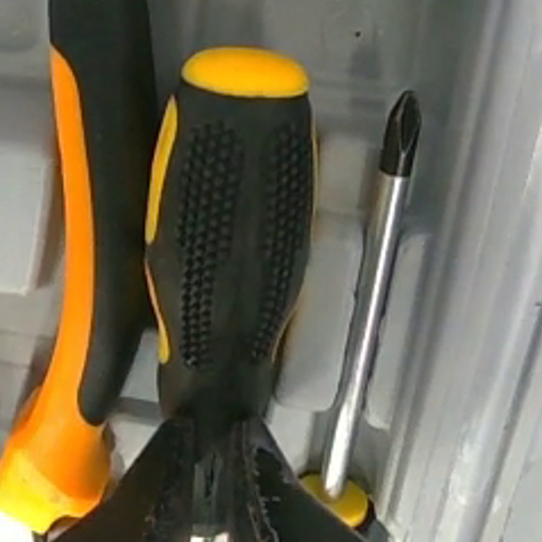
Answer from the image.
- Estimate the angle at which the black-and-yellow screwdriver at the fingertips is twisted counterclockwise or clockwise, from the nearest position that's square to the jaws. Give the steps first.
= Ends: upper <251, 48>; lower <208, 436>
Axis, lower to upper (right, down, forward): (0.12, -0.90, -0.41)
Fingers: (-0.04, -0.73, 0.69)
Result: CW by 6 degrees
